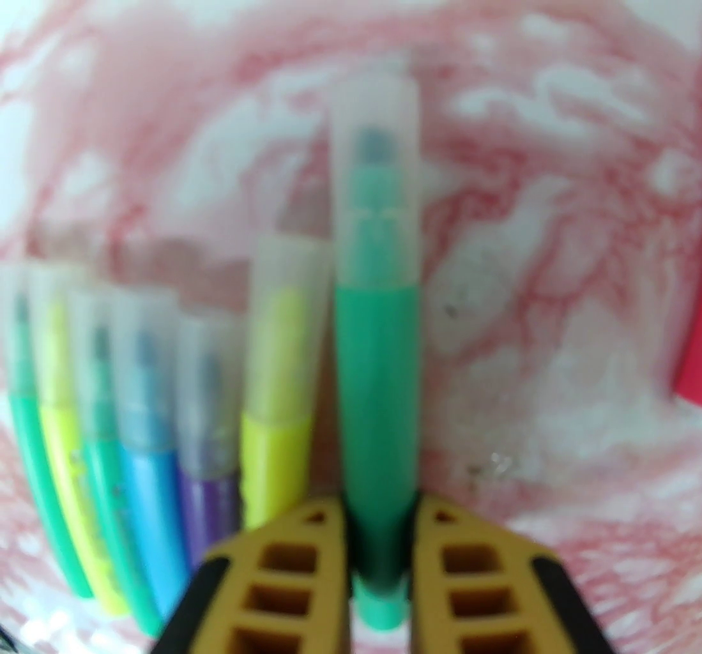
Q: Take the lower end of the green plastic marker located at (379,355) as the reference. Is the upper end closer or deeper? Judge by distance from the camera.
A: Closer.
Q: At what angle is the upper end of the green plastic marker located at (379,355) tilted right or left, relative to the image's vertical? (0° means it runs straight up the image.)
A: 1 degree left.
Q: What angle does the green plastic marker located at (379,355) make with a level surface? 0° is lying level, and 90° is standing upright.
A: 0 degrees.
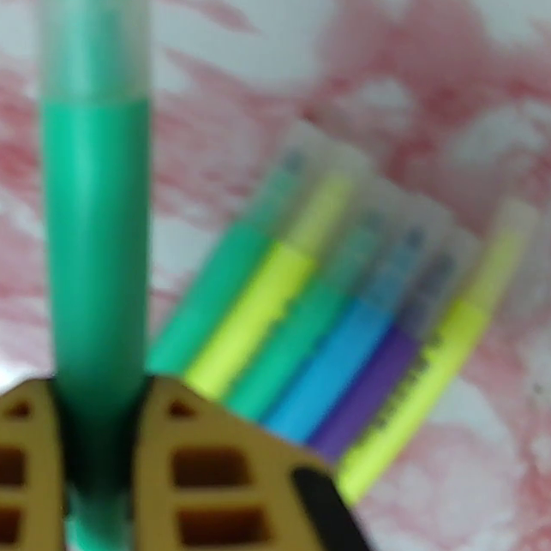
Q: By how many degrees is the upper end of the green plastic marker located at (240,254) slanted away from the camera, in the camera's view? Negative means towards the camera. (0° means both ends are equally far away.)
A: -2
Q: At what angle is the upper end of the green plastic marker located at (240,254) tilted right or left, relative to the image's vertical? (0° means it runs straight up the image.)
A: 33 degrees right.
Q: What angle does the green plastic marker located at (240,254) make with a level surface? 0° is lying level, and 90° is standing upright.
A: 5 degrees.
